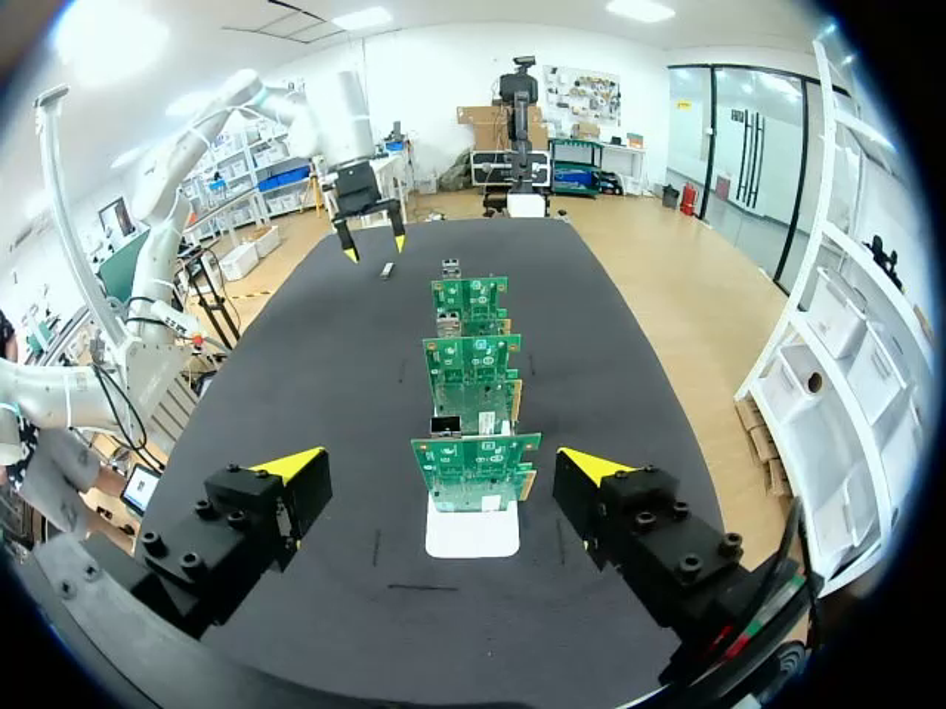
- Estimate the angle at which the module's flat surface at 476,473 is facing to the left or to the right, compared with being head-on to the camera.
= to the right by 4°
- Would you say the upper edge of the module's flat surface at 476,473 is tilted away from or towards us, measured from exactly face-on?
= towards us
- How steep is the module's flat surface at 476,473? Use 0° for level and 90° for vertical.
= 89°
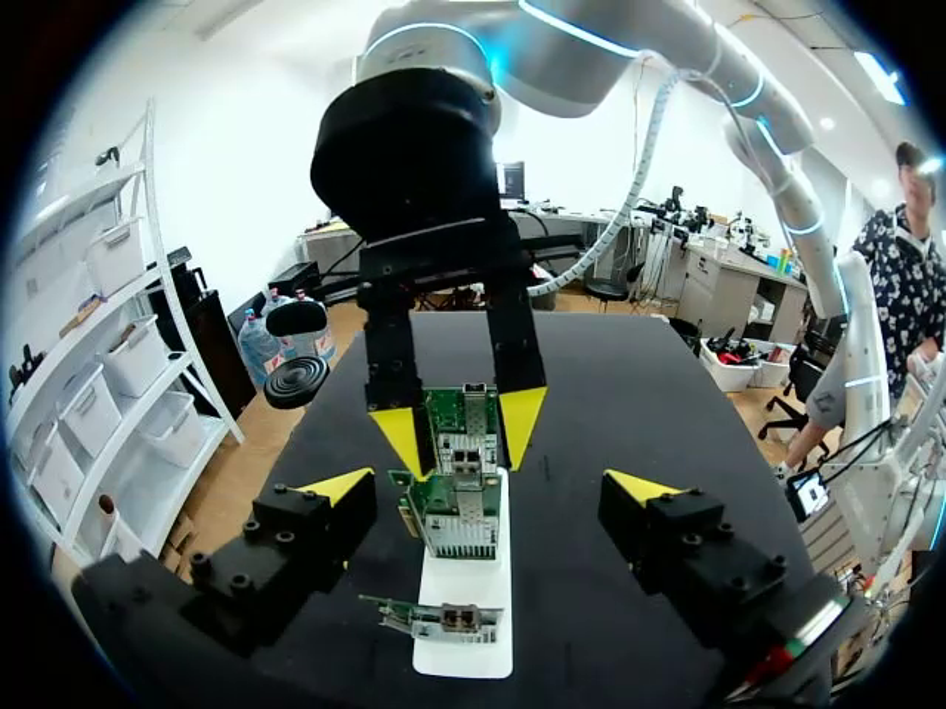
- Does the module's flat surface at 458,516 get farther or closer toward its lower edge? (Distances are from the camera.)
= farther
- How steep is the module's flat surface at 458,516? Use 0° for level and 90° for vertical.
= 87°
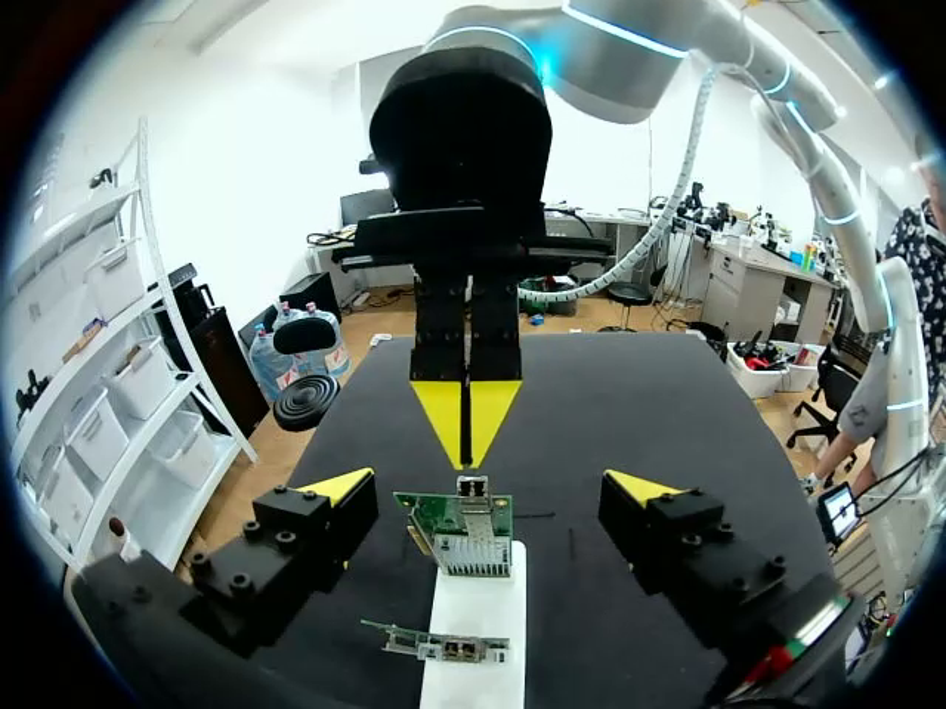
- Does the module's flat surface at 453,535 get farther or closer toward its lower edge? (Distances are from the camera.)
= farther
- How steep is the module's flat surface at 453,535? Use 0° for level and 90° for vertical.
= 86°
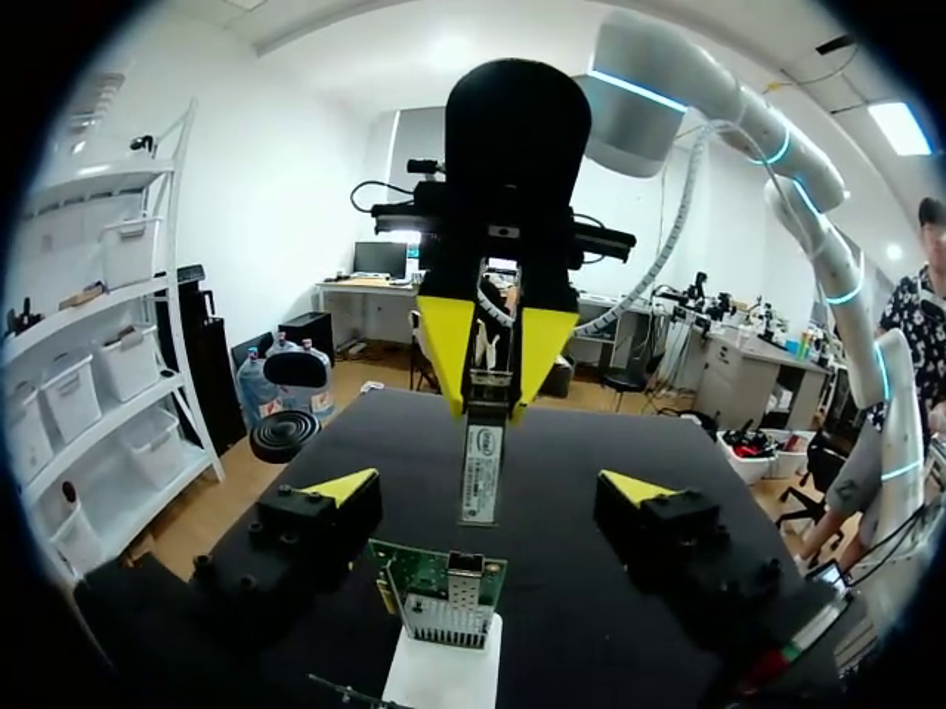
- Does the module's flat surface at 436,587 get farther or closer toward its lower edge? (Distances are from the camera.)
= farther
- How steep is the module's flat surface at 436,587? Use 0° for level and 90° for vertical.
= 82°
